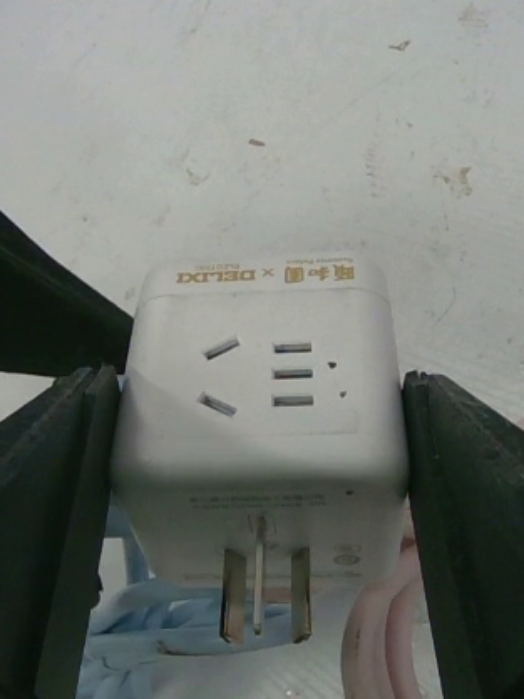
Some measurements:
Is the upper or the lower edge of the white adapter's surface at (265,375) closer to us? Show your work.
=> Normal (right, down, forward): [-0.09, -0.60, -0.79]
Result: The lower edge
